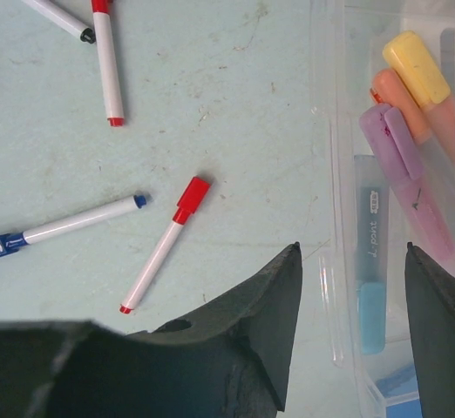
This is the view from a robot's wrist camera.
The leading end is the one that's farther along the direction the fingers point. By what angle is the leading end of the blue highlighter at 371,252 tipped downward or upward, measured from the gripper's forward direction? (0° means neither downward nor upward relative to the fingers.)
Upward by 39°.

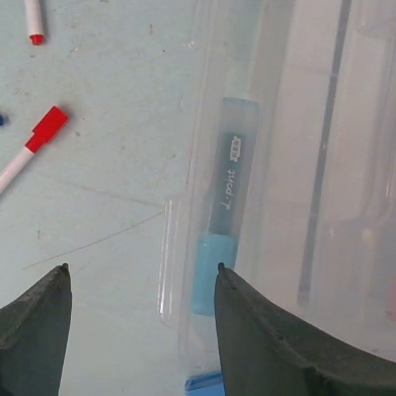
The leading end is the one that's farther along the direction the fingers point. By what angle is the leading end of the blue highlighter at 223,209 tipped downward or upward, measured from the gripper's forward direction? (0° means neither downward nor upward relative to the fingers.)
Upward by 40°.

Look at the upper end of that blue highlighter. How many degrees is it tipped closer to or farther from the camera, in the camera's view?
Farther from the camera by 3°.

